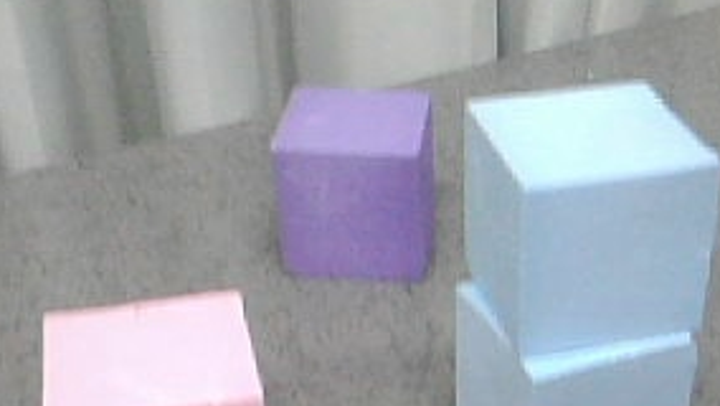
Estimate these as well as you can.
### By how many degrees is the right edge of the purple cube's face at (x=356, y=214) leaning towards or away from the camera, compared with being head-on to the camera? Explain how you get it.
Normal (right, down, forward): (-0.16, 0.50, -0.85)
Result: 11 degrees towards the camera

